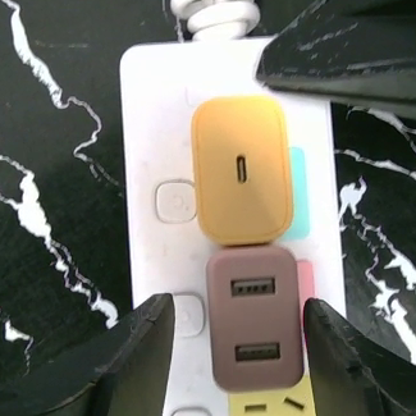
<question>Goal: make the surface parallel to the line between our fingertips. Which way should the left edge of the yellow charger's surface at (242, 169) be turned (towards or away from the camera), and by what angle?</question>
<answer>0 deg</answer>
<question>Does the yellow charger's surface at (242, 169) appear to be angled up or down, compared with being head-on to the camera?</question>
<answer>up</answer>
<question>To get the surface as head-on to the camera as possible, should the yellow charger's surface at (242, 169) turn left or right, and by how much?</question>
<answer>0 deg</answer>
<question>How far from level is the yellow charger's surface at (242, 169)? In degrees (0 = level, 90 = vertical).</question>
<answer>1 deg</answer>
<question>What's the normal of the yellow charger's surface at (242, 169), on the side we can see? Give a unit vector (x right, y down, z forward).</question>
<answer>[-0.06, -0.15, -0.99]</answer>
